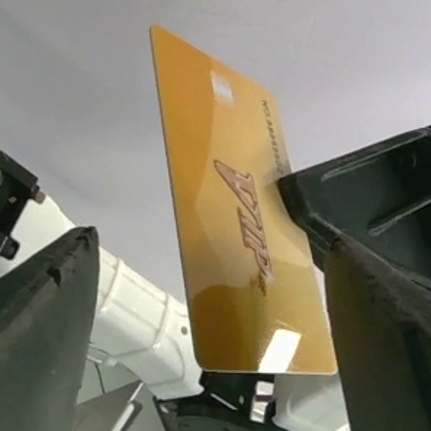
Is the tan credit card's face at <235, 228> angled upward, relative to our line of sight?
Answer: Yes
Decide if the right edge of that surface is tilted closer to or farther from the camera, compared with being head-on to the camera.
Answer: Farther from the camera
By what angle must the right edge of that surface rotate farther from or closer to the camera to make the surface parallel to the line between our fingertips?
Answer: Turn it closer to the camera by 48 degrees
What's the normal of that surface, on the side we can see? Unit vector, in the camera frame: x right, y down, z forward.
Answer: [0.74, -0.34, -0.58]
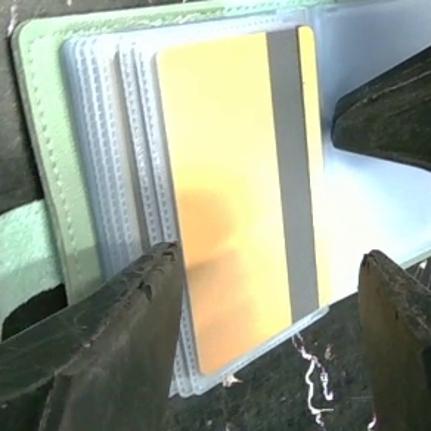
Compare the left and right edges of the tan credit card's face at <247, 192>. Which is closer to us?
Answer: The left edge
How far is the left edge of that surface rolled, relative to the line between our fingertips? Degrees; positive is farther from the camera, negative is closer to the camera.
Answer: -43
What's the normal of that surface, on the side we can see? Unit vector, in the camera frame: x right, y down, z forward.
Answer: [0.61, 0.15, -0.78]
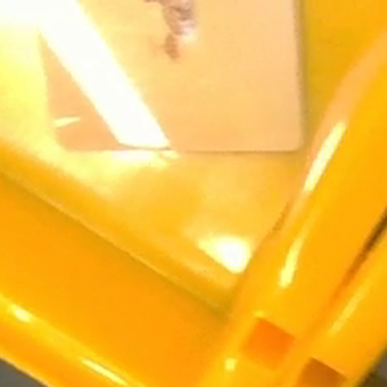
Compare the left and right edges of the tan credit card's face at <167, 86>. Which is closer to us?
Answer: The right edge
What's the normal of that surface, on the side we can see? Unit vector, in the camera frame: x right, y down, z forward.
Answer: [-0.21, 0.23, -0.95]
